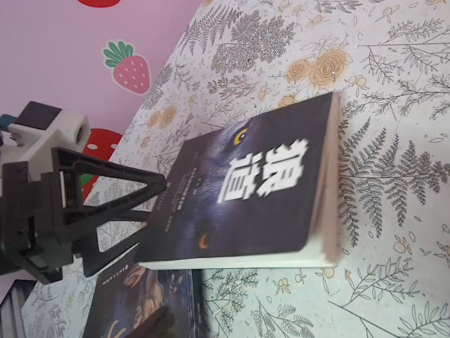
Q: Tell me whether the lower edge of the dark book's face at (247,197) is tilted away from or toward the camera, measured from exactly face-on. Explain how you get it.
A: Normal (right, down, forward): (-0.68, -0.52, -0.52)
Result: toward
